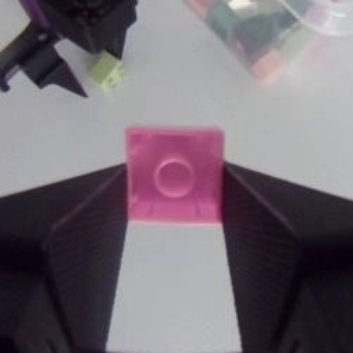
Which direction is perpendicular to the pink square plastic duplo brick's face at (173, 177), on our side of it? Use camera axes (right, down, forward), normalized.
(-0.07, 0.19, -0.98)
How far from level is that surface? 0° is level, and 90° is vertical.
17 degrees.
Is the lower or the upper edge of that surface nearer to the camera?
Upper.
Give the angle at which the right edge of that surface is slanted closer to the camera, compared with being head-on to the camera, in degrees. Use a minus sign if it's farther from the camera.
5
